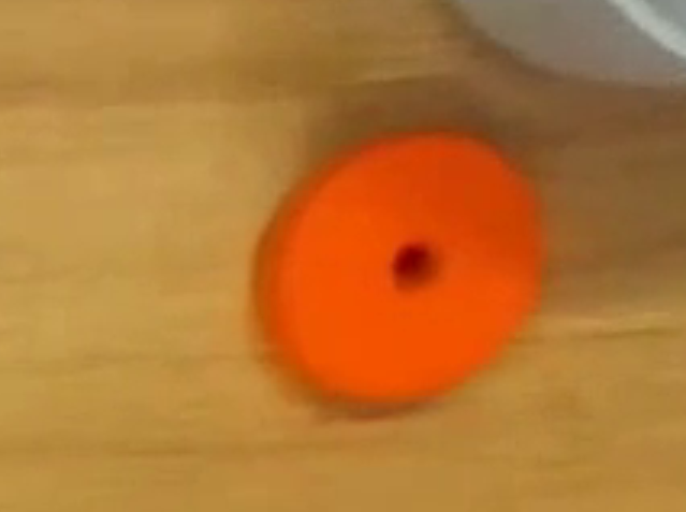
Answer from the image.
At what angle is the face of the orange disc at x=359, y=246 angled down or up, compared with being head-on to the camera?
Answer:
0 deg
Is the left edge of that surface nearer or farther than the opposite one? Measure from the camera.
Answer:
Nearer
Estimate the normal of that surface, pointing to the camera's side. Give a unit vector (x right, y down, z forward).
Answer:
[0.36, 0.00, -0.93]
